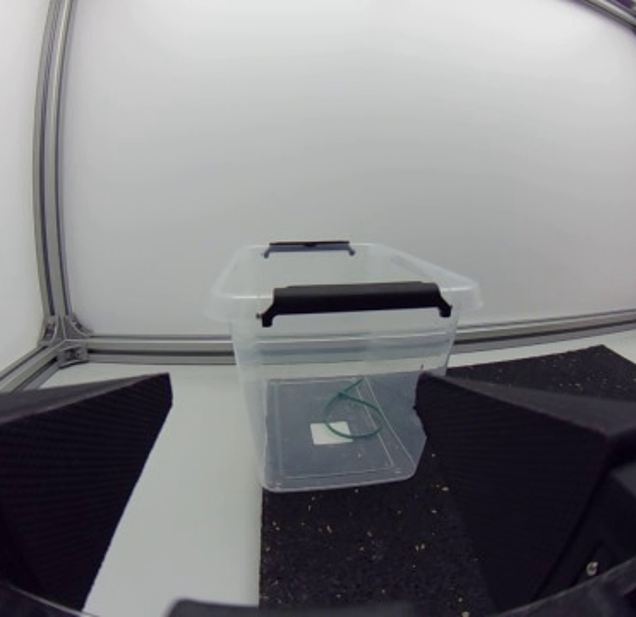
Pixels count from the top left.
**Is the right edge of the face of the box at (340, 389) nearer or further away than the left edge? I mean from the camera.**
Further away.

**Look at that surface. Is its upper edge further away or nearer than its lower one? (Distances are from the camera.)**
Nearer.

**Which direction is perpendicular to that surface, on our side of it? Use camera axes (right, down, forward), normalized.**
(0.10, 0.44, -0.89)

